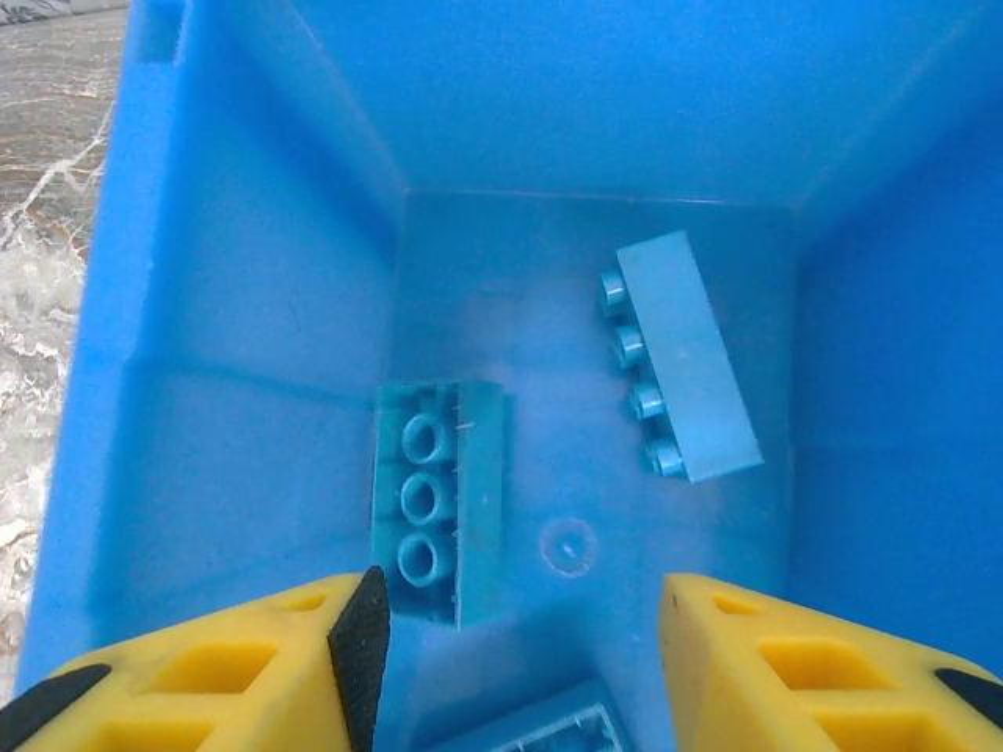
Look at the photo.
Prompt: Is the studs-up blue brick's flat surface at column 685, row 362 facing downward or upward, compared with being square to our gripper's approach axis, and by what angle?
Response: 32 degrees up.

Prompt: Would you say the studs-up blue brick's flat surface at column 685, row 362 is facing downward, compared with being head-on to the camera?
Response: Nope.

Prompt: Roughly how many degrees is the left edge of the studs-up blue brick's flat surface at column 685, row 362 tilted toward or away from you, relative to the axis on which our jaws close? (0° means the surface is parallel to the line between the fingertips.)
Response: 7 degrees away.

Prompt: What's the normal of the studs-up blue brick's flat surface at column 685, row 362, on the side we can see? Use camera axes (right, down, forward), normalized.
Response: [-0.14, -0.12, -0.98]

